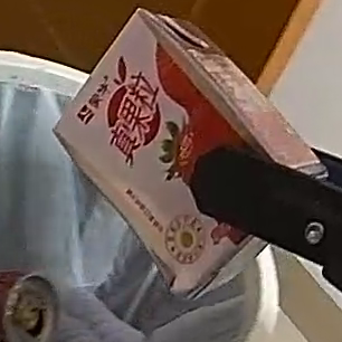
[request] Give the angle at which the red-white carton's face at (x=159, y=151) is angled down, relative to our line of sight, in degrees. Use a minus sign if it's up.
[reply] 3
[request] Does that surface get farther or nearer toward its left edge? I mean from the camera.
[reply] Farther
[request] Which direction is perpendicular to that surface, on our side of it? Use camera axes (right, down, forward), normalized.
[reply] x=-0.42, y=0.07, z=-0.90
